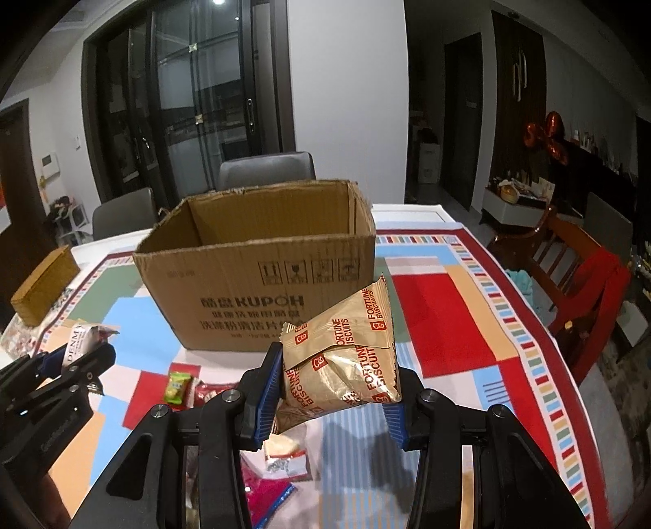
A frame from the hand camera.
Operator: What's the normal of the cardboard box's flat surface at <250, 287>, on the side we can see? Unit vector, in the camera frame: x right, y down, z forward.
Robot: [0.01, 0.59, -0.80]
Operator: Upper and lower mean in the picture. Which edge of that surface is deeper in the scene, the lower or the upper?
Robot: lower
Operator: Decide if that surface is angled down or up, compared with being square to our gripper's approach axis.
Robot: down
